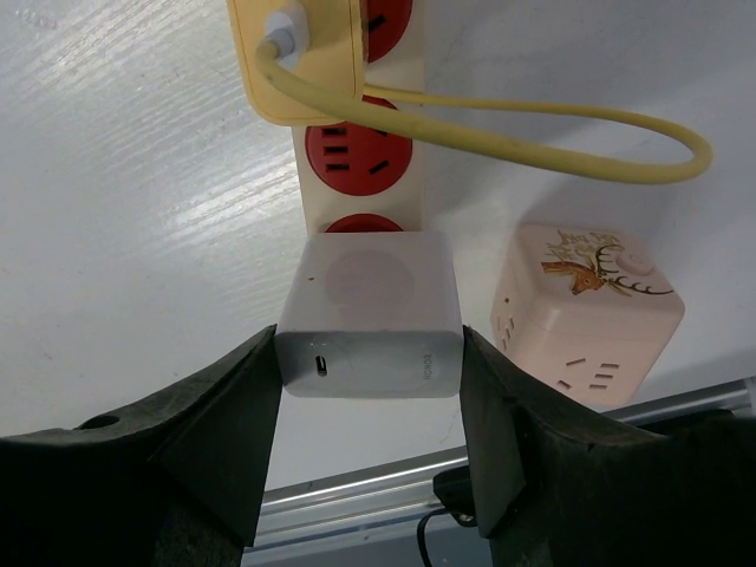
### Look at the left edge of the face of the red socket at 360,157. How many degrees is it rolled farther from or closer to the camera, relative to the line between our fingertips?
0°

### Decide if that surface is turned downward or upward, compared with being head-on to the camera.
Down

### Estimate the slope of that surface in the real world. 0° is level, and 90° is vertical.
2°

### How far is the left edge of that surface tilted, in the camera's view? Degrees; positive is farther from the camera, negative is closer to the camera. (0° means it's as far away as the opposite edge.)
3

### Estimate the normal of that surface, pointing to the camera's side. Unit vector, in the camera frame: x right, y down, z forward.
(-0.02, 0.62, -0.78)

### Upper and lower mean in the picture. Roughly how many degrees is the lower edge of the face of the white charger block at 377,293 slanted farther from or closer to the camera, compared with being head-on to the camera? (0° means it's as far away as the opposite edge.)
Closer by 52°

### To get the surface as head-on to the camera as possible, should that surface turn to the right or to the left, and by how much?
Turn it right by 5°

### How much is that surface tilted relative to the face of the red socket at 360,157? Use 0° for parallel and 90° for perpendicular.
88°

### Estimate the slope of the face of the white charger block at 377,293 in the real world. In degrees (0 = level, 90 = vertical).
89°

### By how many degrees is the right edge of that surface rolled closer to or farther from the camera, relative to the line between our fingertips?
Closer by 2°

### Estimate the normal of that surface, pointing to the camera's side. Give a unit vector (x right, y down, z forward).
(-0.05, -0.80, -0.60)

